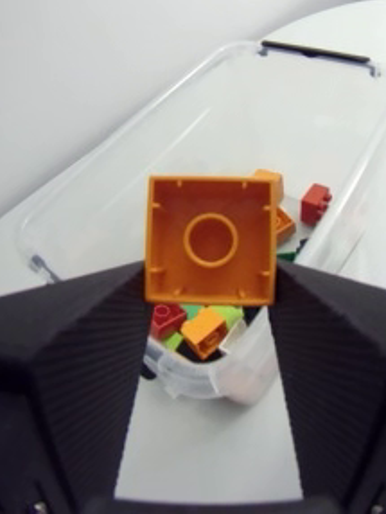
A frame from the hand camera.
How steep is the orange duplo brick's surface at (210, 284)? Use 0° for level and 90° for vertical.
35°
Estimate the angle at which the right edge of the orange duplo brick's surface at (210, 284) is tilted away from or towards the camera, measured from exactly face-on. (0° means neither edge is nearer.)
towards by 1°
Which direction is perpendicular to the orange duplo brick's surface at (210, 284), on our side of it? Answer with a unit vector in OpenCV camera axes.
[-0.05, -0.02, -1.00]
